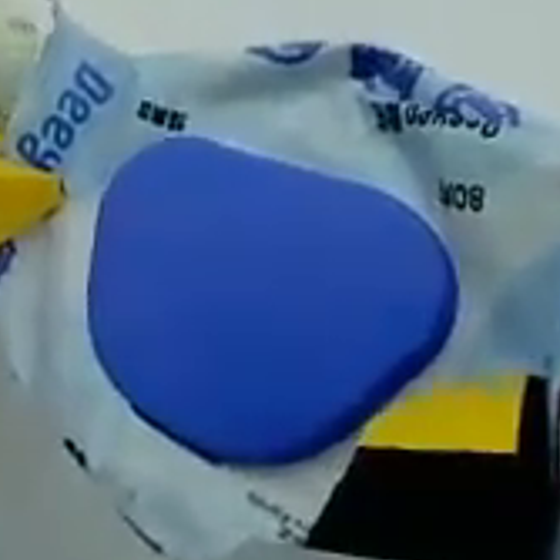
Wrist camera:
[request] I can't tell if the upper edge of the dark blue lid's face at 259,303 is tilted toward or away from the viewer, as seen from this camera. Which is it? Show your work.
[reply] Normal (right, down, forward): (-0.55, -0.25, -0.80)
Result: Away from the viewer.
